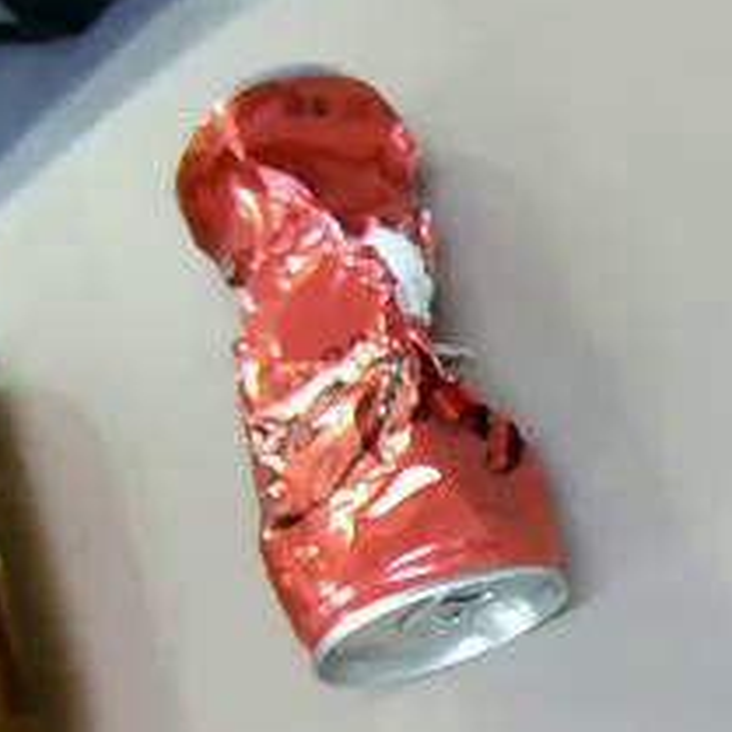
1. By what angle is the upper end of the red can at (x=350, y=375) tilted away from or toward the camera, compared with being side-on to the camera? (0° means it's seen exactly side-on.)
31 deg away.
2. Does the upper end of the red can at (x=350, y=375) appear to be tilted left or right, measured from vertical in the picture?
Left.
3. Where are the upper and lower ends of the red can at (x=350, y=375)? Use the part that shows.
(x=271, y=77) and (x=444, y=668)
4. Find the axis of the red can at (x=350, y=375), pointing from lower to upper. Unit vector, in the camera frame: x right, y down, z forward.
[-0.27, -0.83, 0.48]
